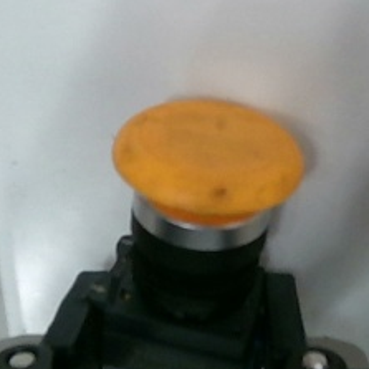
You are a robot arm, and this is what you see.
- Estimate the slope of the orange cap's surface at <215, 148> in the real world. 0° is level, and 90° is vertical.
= 80°
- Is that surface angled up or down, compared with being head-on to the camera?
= up
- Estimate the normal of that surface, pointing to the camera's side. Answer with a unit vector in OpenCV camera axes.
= [0.05, -0.75, -0.66]
